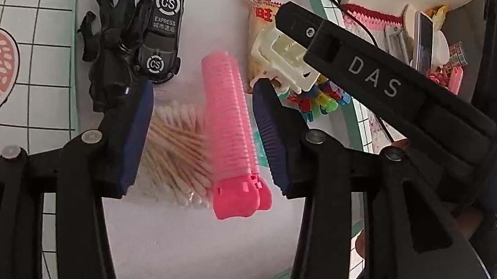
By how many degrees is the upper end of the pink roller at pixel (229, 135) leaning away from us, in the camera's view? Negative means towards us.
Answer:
16
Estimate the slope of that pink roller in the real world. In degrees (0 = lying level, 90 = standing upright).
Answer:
12°
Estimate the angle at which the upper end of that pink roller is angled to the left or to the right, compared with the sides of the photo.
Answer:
left by 6°
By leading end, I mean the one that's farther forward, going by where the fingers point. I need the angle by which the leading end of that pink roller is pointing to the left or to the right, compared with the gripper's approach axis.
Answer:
left by 4°
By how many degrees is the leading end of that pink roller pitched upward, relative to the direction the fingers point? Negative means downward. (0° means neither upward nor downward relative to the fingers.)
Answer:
35
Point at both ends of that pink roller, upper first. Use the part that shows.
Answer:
(219, 51) and (238, 218)
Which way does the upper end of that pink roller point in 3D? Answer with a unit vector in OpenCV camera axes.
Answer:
x=-0.14, y=-0.96, z=0.23
